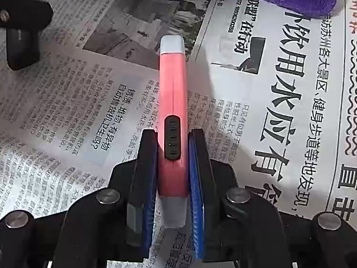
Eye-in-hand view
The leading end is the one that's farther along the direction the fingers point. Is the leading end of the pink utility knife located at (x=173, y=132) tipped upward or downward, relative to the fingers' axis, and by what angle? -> Upward by 42 degrees.
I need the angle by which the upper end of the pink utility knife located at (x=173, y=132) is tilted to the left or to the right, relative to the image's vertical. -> To the left by 1 degree.
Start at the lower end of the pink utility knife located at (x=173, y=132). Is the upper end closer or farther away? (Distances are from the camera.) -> Farther away.
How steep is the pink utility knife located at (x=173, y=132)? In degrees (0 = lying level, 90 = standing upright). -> 0 degrees.
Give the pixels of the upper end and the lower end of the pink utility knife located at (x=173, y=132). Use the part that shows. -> (x=172, y=35) and (x=174, y=227)
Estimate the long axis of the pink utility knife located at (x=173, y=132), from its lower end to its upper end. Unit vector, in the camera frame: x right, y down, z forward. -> (-0.02, -0.94, 0.33)
